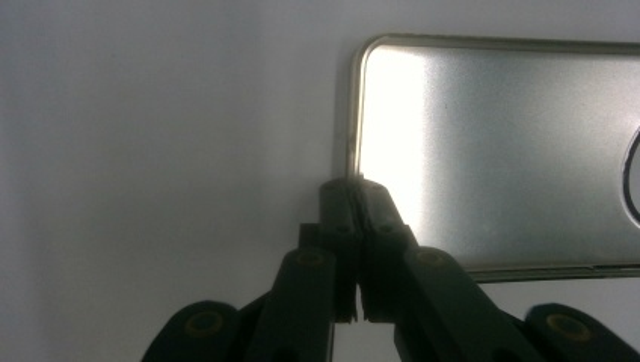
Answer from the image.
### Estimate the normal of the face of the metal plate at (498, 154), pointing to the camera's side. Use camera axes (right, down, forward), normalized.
[0.10, 0.25, -0.96]

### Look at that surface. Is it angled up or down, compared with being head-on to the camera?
down

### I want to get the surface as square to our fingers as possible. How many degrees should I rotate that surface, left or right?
turn it left by 6 degrees

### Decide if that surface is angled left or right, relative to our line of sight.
right

